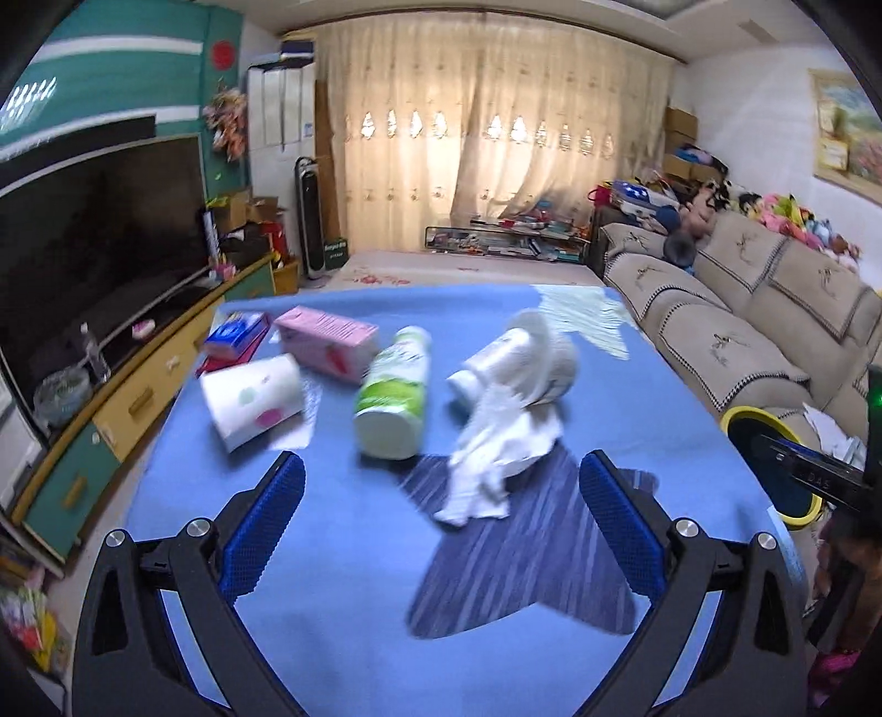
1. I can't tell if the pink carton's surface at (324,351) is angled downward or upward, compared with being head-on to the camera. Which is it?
down
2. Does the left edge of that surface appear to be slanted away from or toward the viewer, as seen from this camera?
away
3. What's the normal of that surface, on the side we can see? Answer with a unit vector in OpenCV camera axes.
[-0.43, 0.47, -0.77]
